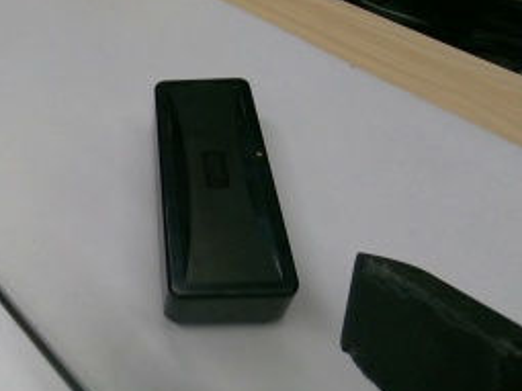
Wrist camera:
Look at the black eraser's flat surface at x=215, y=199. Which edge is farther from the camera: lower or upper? the upper edge
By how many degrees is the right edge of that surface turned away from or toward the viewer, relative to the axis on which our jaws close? 4 degrees toward the viewer
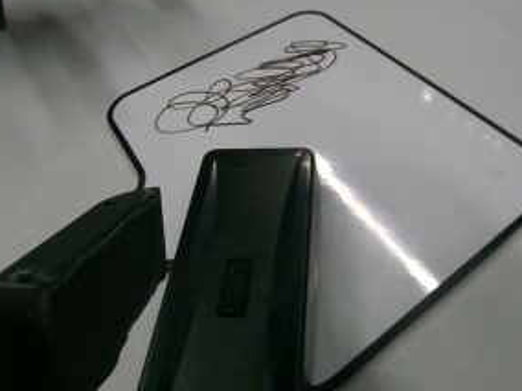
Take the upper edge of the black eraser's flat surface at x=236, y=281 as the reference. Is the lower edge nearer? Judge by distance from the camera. yes
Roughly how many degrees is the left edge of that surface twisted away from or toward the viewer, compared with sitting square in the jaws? 5 degrees away from the viewer
